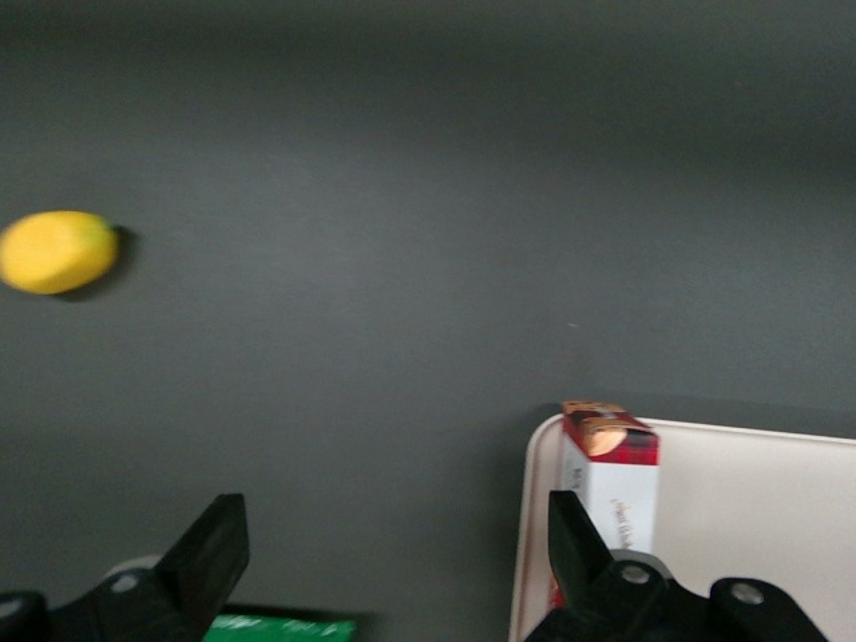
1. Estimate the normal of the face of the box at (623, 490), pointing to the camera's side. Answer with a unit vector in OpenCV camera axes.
(-0.09, -0.03, -1.00)
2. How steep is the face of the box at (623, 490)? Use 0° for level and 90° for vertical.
3 deg
